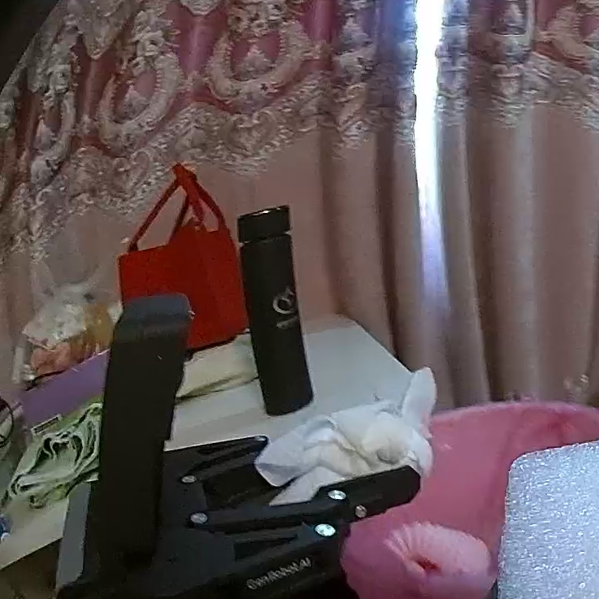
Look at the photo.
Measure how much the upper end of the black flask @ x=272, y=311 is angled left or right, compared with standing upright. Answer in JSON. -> {"direction": "right", "degrees": 3}
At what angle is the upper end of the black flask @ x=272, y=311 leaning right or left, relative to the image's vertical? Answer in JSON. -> {"direction": "left", "degrees": 7}
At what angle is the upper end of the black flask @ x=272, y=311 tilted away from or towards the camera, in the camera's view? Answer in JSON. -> {"direction": "towards", "degrees": 7}
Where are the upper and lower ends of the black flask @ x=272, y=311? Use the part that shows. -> x=265, y=209 and x=289, y=412
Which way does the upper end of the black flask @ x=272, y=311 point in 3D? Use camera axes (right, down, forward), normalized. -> [-0.16, -0.98, -0.11]
